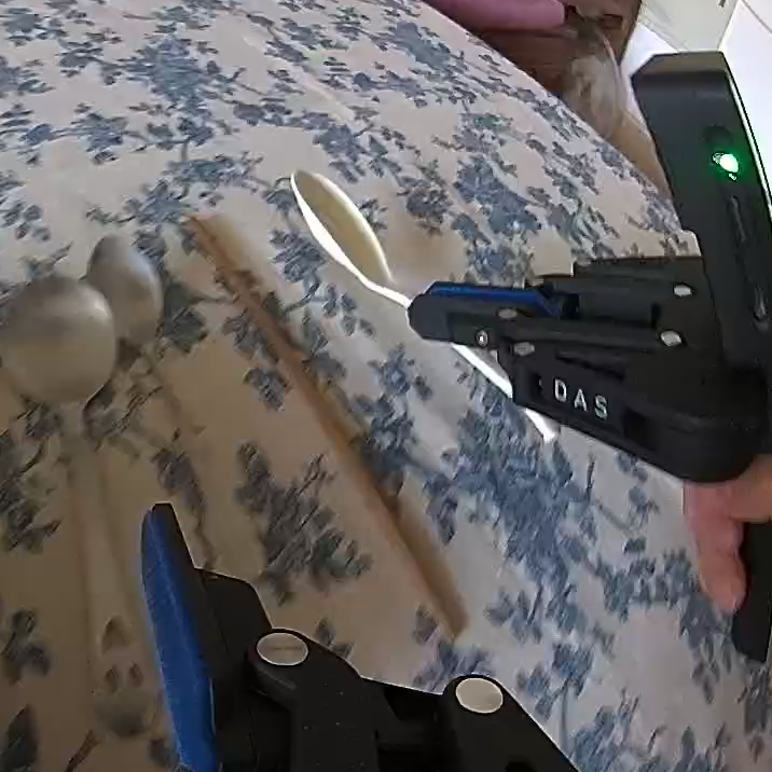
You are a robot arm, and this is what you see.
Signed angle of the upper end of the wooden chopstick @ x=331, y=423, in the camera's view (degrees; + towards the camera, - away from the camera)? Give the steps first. Ends: upper x=192, y=215; lower x=452, y=639
Axis, lower to upper (right, down, forward): [-0.55, -0.77, 0.33]
Result: -23
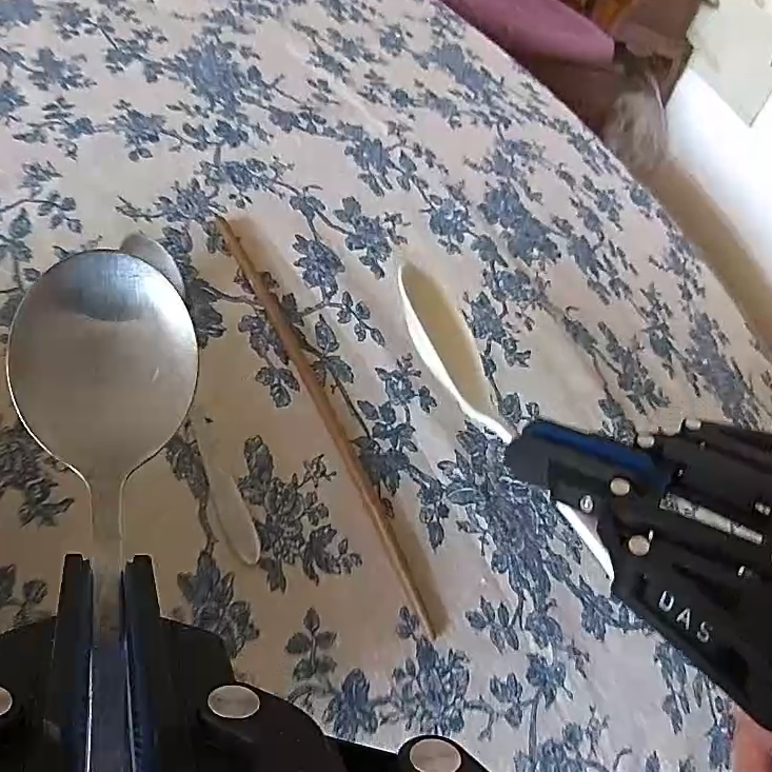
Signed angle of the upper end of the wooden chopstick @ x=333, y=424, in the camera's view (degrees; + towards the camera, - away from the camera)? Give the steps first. Ends: upper x=218, y=217; lower x=432, y=638
Axis, lower to upper (right, down, forward): [-0.48, -0.82, 0.31]
Result: -20
